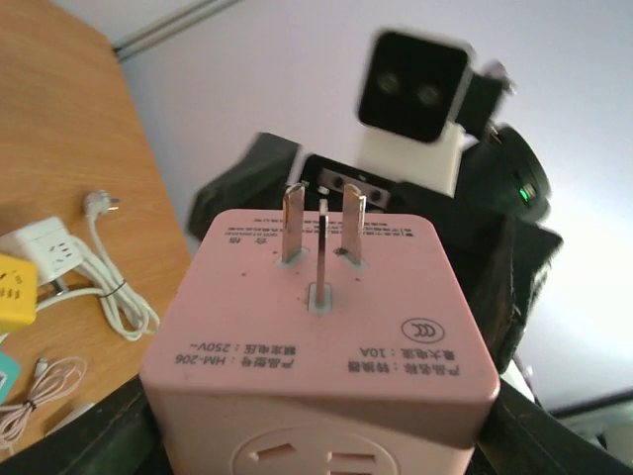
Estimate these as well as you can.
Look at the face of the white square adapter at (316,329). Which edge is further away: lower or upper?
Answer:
the upper edge
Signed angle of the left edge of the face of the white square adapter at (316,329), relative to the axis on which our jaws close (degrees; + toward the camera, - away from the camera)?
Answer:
1
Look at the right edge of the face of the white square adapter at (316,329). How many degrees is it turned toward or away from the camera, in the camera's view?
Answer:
2 degrees away from the camera
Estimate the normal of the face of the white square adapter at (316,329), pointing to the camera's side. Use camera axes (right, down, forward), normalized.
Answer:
[0.03, -0.82, -0.57]
